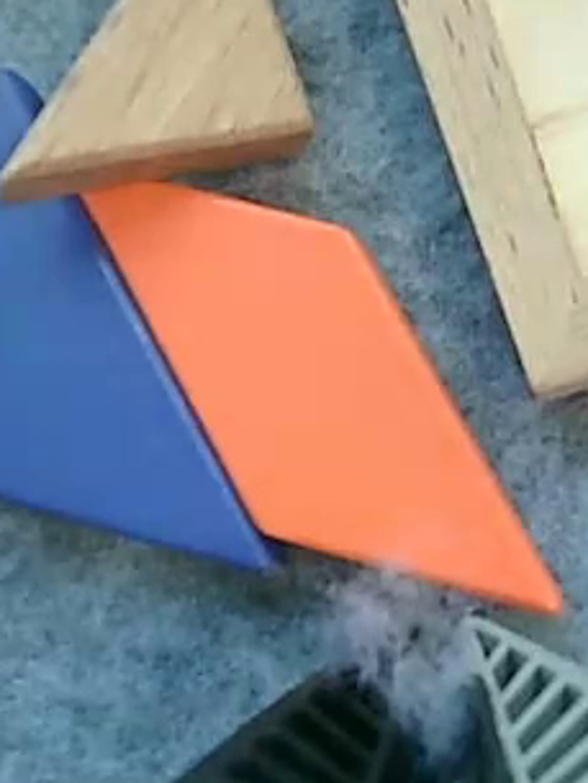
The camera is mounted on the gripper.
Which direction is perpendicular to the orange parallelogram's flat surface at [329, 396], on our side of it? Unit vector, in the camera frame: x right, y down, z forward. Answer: x=-0.27, y=-0.12, z=-0.96
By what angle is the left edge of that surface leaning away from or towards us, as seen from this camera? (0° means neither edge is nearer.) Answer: Away by 14 degrees.
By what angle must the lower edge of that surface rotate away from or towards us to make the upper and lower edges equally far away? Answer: Turn it away from us by 7 degrees.
